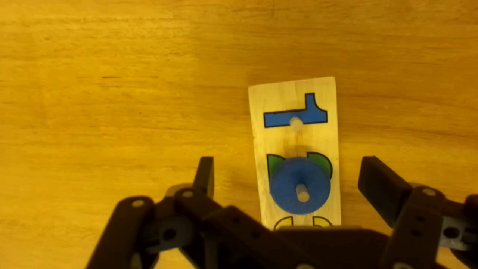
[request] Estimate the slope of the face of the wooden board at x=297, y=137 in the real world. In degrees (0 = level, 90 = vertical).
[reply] 2 degrees
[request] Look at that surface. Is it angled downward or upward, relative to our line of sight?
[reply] down
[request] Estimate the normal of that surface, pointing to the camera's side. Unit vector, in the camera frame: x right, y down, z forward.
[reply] [-0.12, 0.20, -0.97]
